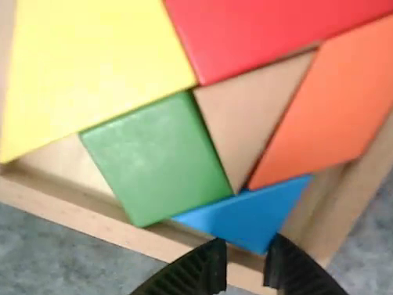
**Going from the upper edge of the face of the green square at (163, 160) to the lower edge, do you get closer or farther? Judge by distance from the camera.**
Farther.

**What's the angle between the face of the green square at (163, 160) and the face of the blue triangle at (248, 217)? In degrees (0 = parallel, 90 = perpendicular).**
6 degrees.

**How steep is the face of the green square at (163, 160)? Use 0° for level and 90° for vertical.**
3 degrees.

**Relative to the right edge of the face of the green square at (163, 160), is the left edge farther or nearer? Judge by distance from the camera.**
Farther.

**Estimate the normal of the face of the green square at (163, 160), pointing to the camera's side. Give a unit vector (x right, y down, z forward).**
[-0.15, 0.35, -0.93]

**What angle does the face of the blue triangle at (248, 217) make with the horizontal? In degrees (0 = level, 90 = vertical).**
8 degrees.

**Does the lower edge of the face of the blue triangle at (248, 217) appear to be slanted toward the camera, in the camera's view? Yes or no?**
No.

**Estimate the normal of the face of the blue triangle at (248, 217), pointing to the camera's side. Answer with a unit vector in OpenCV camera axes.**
[-0.10, 0.43, -0.90]

